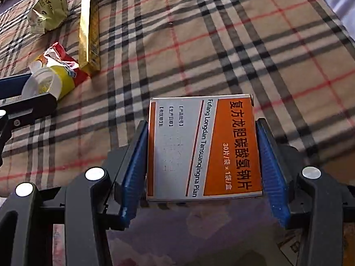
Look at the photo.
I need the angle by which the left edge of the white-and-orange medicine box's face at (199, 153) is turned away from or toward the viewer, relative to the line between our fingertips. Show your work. Normal (right, down, forward): x=-0.14, y=-0.36, z=-0.92
Line between the fingertips: x=0.99, y=0.02, z=-0.10
Result: 3 degrees away
